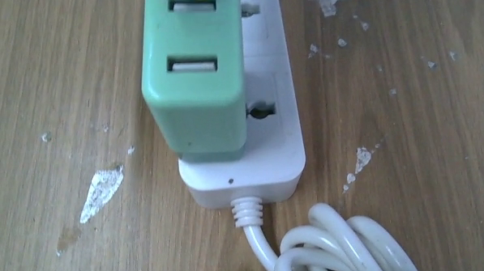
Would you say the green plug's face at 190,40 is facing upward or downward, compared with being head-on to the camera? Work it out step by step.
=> Normal (right, down, forward): (0.00, -0.38, -0.93)
Result: up
